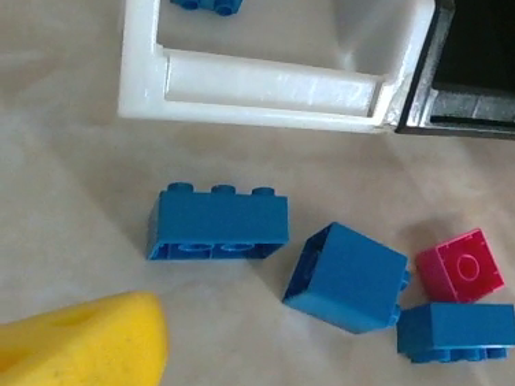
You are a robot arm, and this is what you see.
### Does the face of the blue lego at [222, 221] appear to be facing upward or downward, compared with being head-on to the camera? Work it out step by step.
Normal (right, down, forward): [0.26, -0.27, -0.93]
Result: up

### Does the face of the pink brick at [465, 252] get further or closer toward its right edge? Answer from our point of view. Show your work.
Normal (right, down, forward): [0.20, -0.32, -0.93]
Result: further

